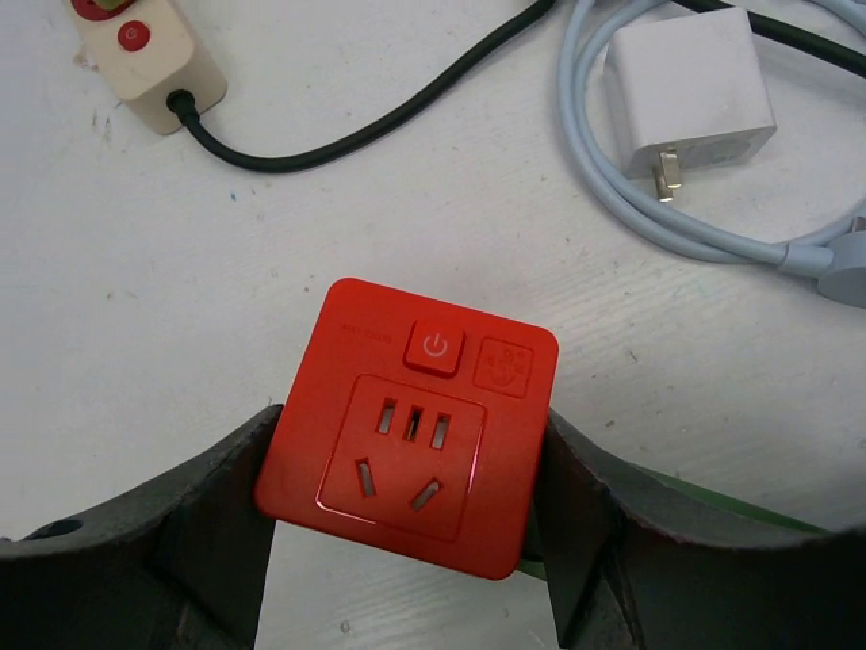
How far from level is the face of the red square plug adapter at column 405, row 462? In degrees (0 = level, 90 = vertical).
11°

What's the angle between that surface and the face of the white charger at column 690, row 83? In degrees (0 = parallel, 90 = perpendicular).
13°

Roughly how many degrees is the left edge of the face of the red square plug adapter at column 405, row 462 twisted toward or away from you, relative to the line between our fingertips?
0°

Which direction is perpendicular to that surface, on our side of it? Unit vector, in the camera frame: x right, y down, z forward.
(0.01, -0.33, -0.94)

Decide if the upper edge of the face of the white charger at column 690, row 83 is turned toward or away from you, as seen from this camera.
away

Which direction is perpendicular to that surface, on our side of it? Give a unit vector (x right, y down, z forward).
(-0.17, -0.18, -0.97)

